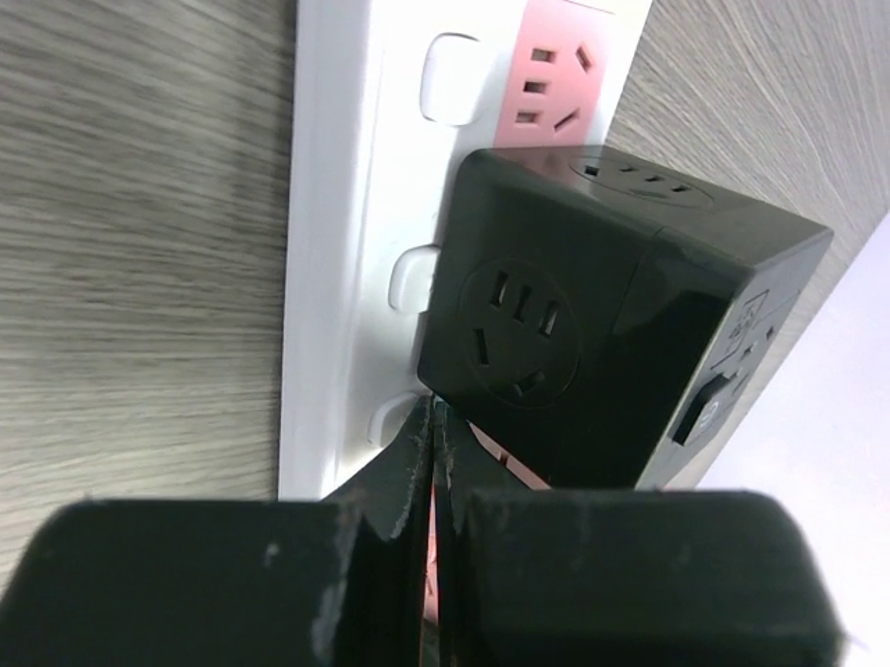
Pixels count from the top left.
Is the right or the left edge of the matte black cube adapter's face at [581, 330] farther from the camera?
left
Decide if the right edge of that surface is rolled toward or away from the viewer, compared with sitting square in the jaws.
toward
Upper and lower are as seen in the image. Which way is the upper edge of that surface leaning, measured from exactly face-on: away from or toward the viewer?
toward
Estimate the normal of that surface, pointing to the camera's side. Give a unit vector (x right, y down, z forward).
[-0.72, 0.20, -0.67]
